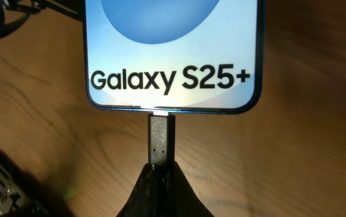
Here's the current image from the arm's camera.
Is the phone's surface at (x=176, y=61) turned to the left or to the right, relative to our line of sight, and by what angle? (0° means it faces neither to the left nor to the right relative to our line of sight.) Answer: 11° left
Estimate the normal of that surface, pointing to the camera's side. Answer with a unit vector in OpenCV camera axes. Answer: [-0.21, 0.13, -0.97]
